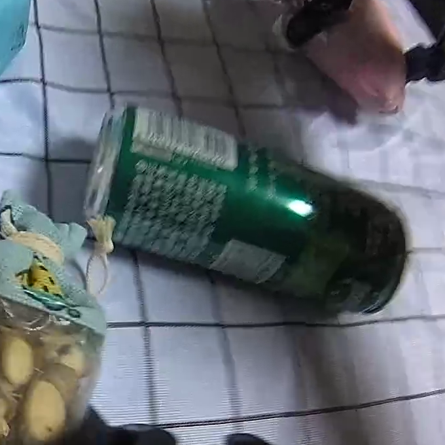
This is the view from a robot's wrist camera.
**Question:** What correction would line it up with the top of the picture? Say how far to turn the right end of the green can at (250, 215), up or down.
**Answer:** turn it up by 22°

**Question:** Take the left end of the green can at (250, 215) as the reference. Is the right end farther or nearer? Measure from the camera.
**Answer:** farther

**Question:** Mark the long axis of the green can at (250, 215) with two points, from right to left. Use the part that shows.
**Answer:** (401, 283) and (91, 159)

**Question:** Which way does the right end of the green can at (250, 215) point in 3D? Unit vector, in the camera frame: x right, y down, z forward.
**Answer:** [0.90, 0.31, 0.31]

